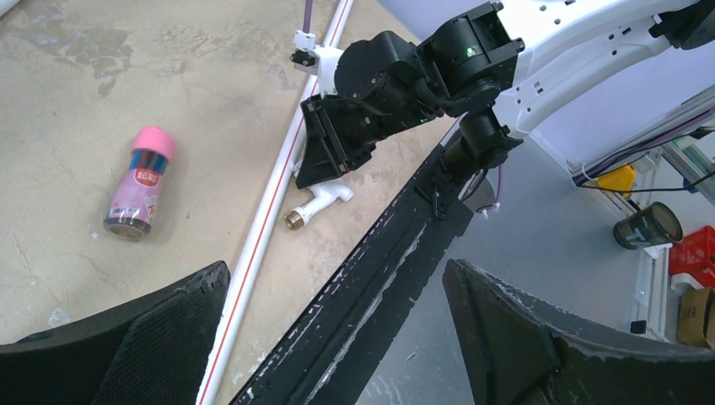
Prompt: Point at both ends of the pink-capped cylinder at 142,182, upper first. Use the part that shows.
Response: 160,127 and 123,239

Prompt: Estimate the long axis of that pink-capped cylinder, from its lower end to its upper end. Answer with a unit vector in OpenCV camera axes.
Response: (-0.01, -0.86, 0.50)

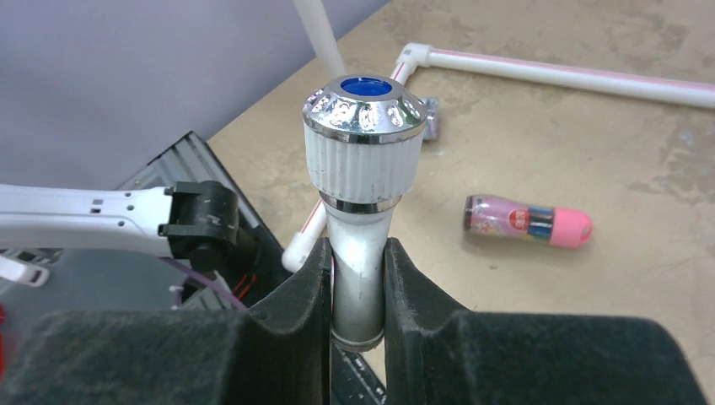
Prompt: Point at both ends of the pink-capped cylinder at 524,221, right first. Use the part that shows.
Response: 591,234 and 464,210

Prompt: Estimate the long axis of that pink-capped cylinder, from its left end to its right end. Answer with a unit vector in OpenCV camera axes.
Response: (0.93, 0.19, -0.32)

